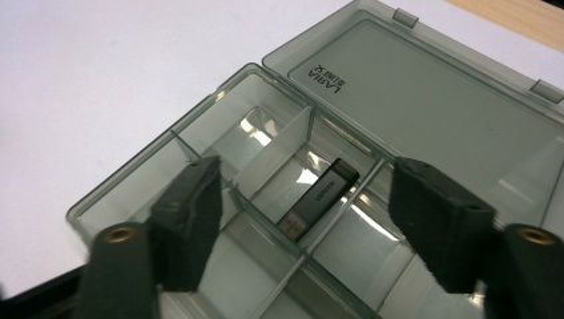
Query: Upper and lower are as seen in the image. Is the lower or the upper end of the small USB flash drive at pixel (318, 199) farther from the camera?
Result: the upper end
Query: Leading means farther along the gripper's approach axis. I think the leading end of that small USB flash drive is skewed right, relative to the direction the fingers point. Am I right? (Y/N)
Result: Y
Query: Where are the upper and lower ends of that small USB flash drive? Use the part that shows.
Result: (350, 165) and (285, 234)
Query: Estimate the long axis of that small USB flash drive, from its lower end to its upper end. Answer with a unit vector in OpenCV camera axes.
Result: [0.69, -0.67, 0.26]
